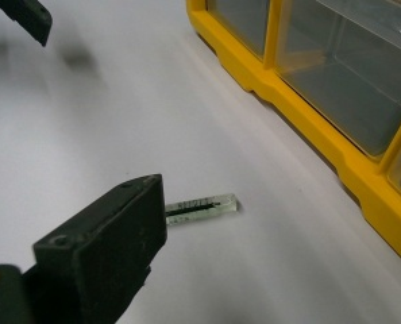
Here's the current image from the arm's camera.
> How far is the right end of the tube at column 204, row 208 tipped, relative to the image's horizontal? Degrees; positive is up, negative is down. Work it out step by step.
Ends: right column 240, row 202; left column 165, row 216
Result: 11
